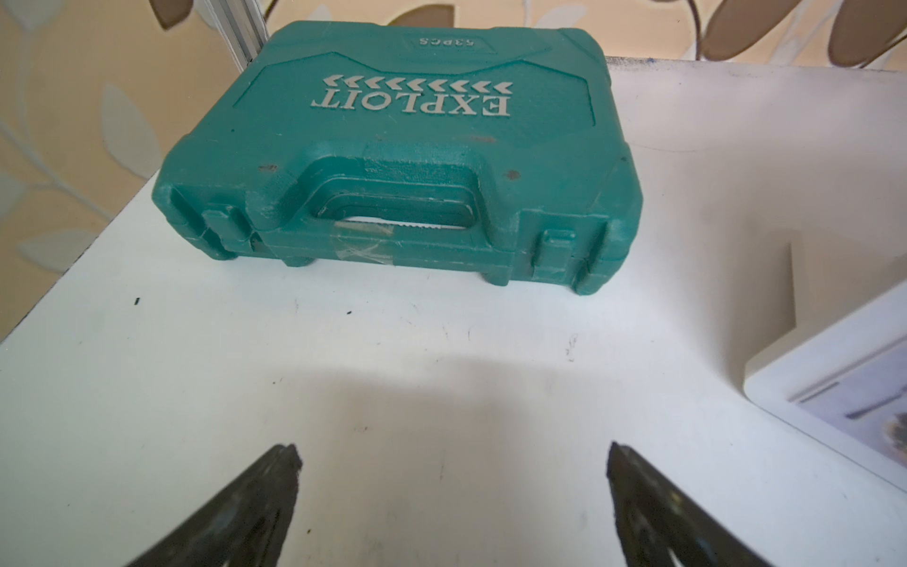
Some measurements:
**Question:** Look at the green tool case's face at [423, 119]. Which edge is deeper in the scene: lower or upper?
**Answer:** Upper

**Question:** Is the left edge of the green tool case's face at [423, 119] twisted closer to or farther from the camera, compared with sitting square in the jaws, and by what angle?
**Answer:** Farther by 1 degree

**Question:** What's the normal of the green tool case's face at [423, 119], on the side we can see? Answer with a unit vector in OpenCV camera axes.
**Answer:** [-0.01, -0.53, -0.85]

